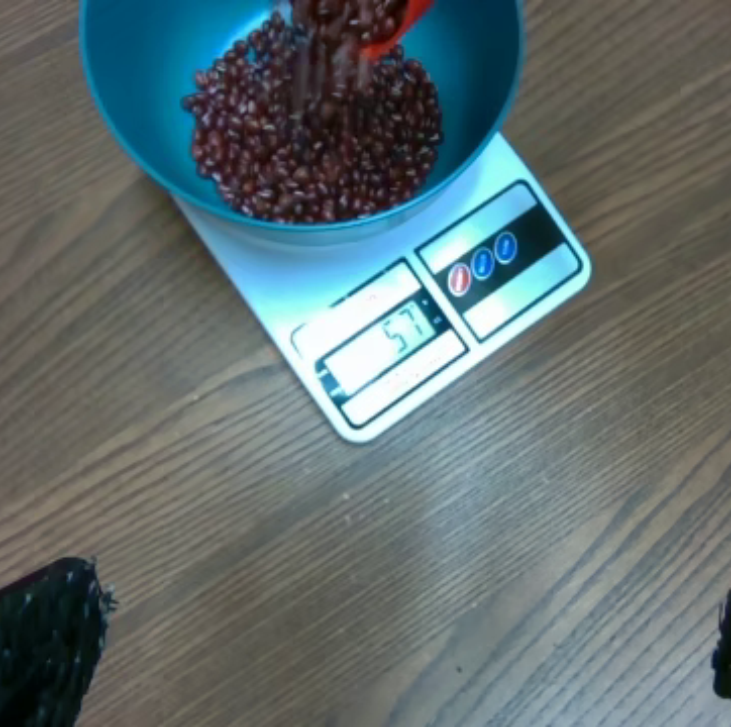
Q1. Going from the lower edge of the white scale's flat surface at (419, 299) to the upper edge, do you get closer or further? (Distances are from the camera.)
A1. further

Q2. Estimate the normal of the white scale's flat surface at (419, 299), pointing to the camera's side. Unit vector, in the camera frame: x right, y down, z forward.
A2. (0.04, -0.08, -1.00)

